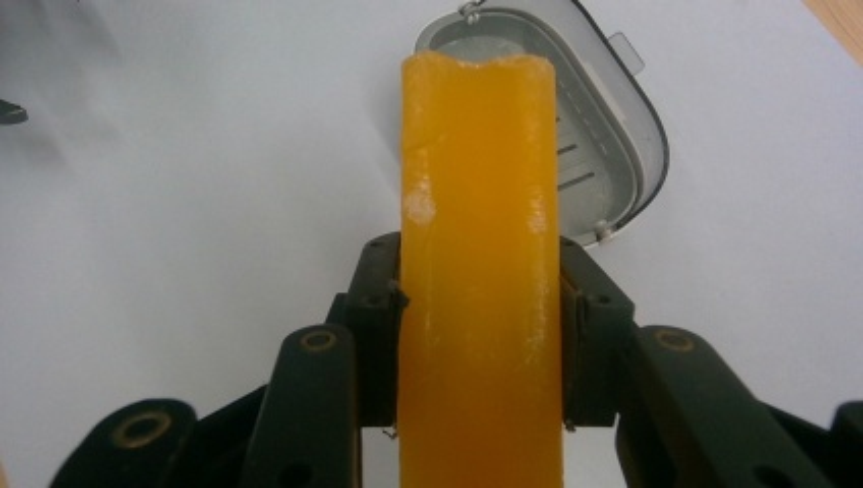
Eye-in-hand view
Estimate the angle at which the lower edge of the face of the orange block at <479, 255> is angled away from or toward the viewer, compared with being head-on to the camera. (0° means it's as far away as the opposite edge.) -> toward the viewer by 5°
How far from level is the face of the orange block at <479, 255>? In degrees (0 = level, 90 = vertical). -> 7°
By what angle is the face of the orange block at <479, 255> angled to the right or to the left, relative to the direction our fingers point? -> to the left by 4°
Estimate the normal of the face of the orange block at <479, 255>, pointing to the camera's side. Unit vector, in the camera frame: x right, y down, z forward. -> (-0.06, -0.11, -0.99)
